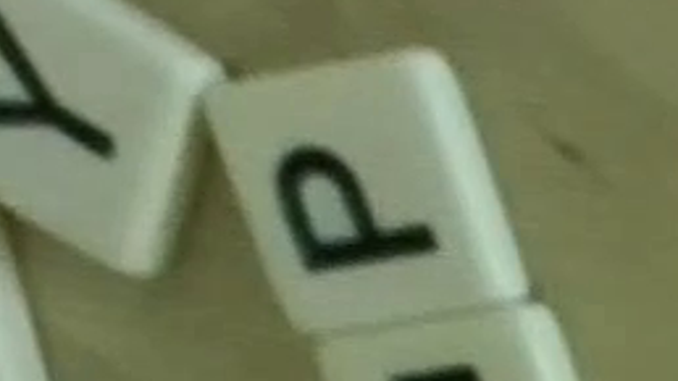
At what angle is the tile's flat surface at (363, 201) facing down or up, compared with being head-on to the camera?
3° down
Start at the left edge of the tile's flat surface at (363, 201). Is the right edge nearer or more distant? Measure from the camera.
Nearer
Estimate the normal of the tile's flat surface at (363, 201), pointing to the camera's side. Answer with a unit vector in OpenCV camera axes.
(-0.55, 0.05, -0.83)
